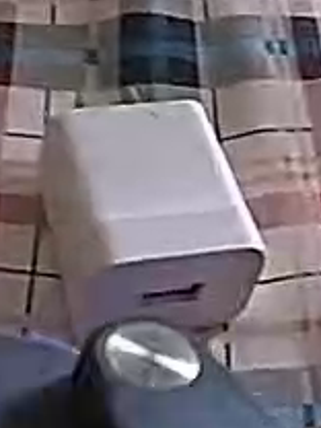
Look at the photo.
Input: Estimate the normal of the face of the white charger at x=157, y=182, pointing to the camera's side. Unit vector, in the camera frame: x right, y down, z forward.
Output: [0.22, -0.73, -0.65]
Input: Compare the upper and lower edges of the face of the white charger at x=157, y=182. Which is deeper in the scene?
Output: upper
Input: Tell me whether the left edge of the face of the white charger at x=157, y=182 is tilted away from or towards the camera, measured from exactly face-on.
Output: towards
